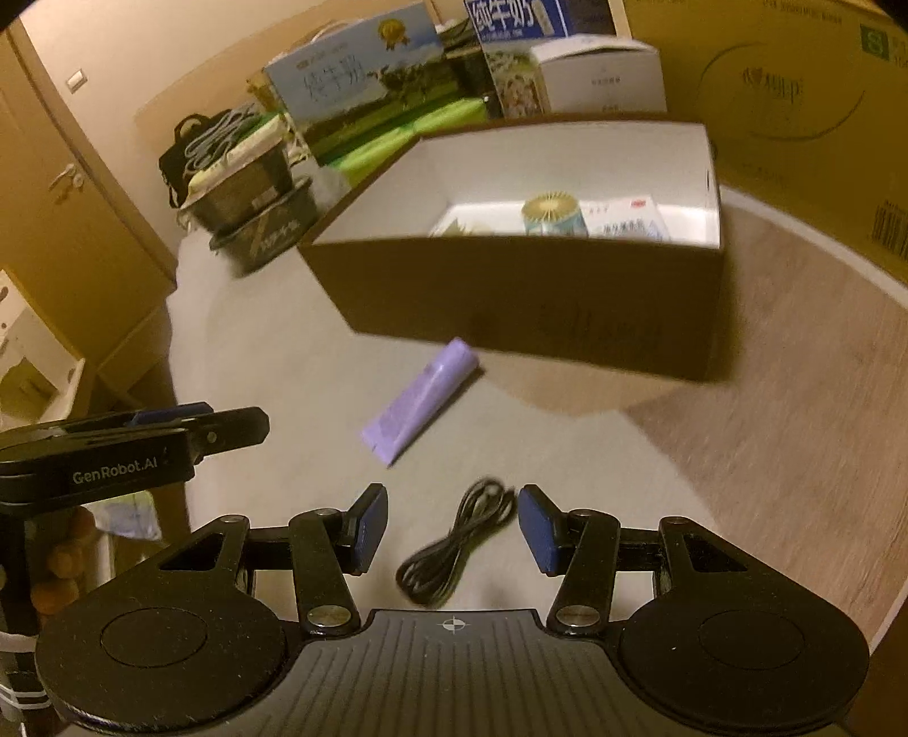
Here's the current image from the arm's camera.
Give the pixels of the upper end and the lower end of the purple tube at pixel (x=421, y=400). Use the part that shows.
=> (x=469, y=346) and (x=373, y=454)
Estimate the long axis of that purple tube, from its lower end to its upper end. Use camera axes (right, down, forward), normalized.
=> (0.66, -0.74, 0.07)
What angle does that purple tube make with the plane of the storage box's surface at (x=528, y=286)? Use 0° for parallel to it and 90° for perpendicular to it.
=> 62 degrees
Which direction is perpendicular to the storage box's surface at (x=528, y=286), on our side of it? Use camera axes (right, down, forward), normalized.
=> (-0.40, 0.78, -0.48)
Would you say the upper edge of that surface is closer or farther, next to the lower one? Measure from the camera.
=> closer
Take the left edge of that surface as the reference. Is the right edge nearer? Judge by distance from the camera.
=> yes
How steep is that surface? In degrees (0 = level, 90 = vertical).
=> 89 degrees
